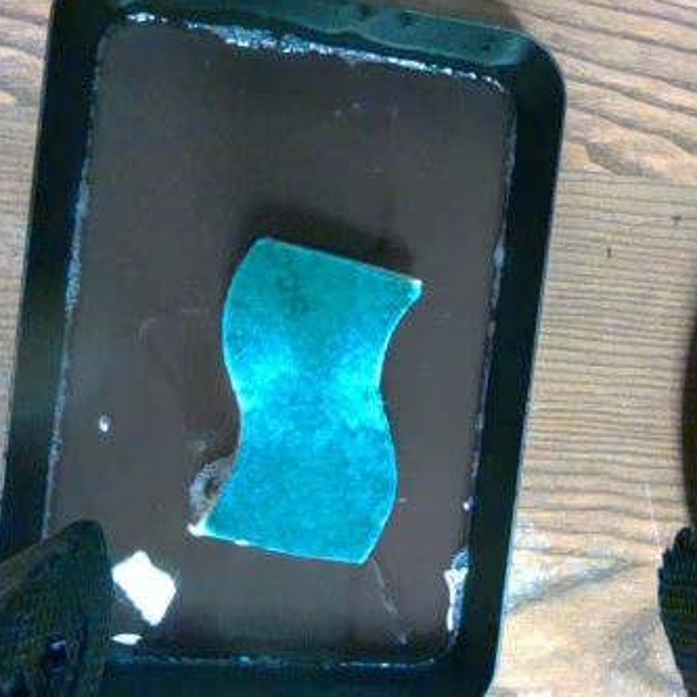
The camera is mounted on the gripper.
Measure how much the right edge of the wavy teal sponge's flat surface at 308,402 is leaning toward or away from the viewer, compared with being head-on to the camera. Away by 5 degrees
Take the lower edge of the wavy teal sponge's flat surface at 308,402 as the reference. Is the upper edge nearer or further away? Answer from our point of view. Nearer
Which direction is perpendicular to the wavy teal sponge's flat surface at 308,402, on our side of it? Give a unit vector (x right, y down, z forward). (0.13, 0.08, -0.99)
